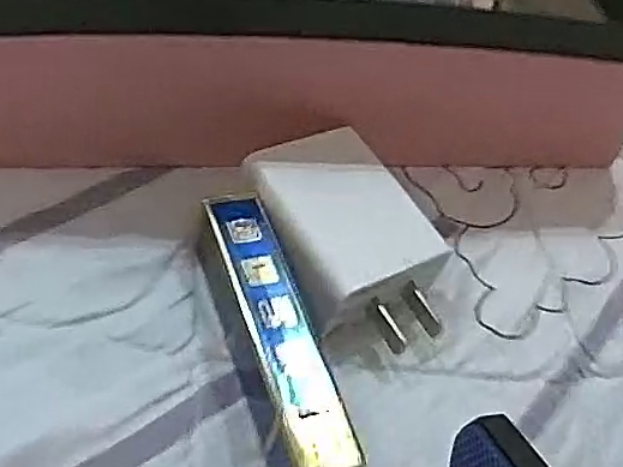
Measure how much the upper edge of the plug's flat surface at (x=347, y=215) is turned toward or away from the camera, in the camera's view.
42 degrees away
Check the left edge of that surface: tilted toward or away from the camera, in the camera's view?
toward
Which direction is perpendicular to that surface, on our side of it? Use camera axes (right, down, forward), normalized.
x=0.27, y=-0.62, z=-0.74
